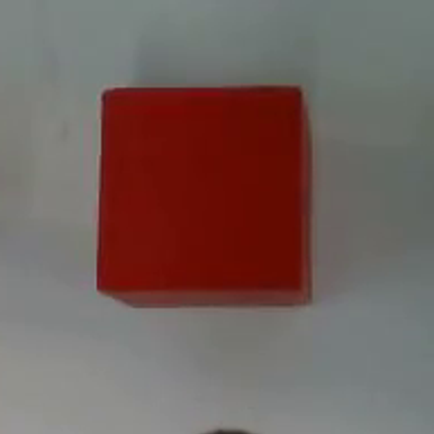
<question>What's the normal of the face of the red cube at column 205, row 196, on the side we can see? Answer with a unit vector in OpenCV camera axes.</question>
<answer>[-0.14, -0.17, -0.98]</answer>
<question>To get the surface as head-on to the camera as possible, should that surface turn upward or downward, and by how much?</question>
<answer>Turn it 11° downward.</answer>
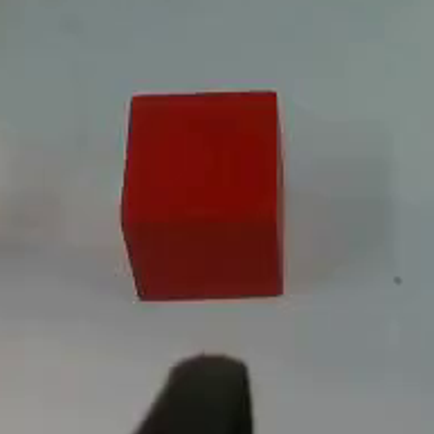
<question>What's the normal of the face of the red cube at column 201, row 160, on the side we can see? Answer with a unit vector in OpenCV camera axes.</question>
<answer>[-0.11, -0.56, -0.82]</answer>
